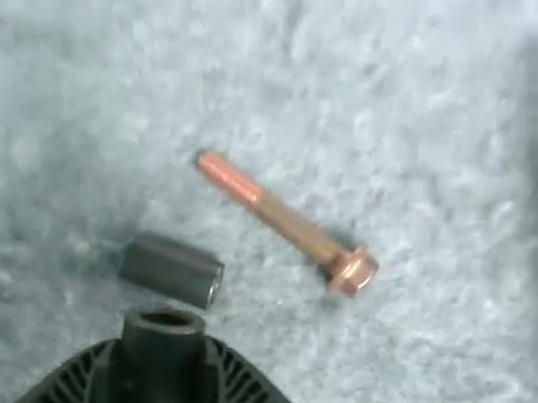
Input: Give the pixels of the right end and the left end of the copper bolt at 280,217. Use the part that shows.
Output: 368,284 and 197,153
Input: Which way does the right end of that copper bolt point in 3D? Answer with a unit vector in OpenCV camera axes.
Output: [0.77, 0.60, -0.22]
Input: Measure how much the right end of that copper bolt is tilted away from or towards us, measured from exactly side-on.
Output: Towards by 11 deg
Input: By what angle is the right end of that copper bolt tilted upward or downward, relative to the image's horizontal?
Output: Down by 37 deg
